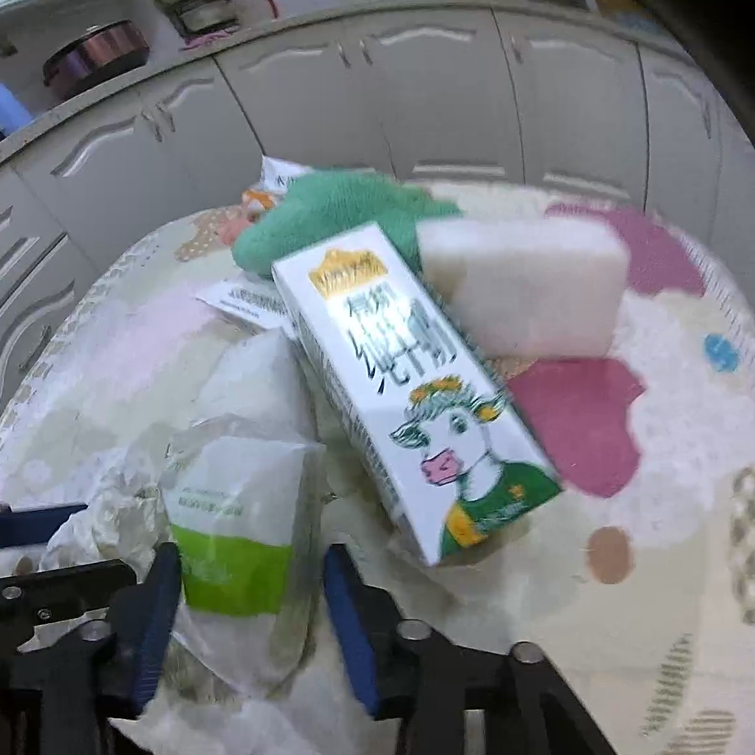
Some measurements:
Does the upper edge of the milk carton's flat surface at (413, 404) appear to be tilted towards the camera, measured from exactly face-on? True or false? false
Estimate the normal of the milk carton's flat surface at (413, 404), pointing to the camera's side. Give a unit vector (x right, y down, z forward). (-0.06, -0.45, -0.89)
